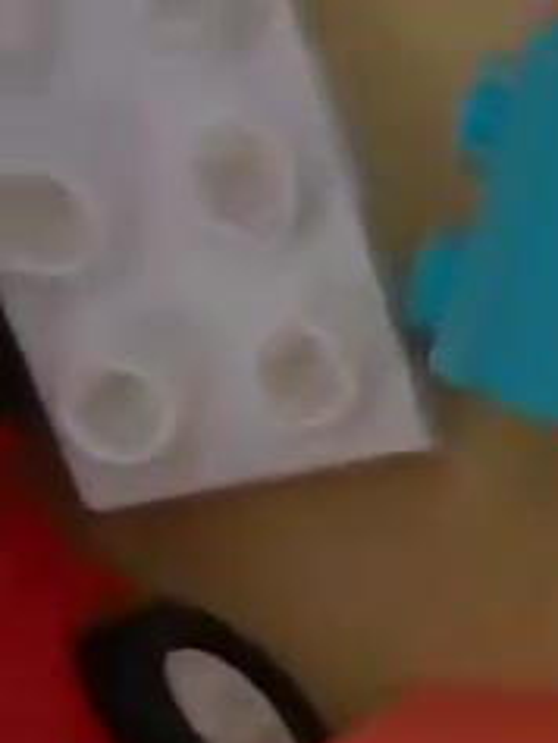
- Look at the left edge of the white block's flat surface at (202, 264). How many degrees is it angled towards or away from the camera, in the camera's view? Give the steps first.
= Normal (right, down, forward): x=-0.35, y=0.03, z=-0.94
Result: away from the camera by 23°
